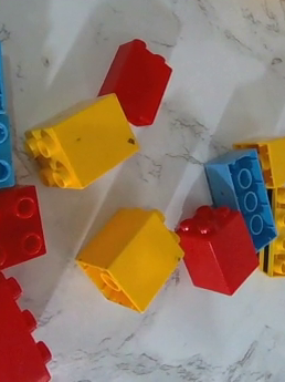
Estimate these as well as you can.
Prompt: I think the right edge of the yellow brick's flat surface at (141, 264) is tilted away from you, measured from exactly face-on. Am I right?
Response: yep

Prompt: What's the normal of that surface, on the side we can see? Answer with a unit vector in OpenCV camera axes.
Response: (0.59, 0.02, -0.81)

